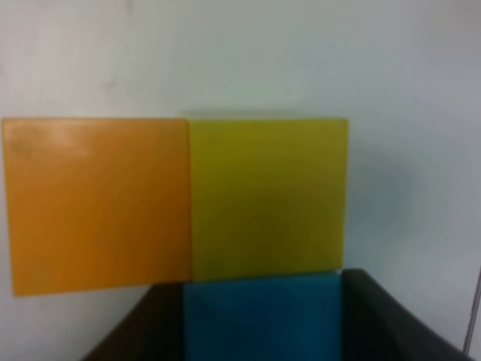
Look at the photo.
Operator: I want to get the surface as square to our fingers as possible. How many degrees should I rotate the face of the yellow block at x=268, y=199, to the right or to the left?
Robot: turn it left by 10°
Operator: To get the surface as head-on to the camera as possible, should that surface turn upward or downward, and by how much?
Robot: turn it up by 11°
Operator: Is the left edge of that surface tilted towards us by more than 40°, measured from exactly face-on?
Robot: nope
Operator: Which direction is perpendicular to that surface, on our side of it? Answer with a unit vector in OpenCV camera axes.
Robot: (0.20, 0.15, -0.97)
